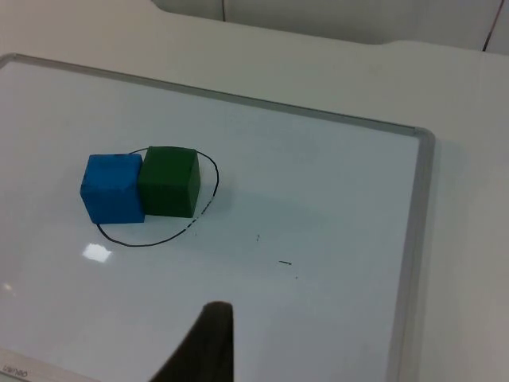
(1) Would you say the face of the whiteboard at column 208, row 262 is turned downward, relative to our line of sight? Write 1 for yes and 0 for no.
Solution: 0
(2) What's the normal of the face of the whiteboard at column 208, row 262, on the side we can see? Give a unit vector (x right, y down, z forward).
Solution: (-0.01, -0.68, -0.73)
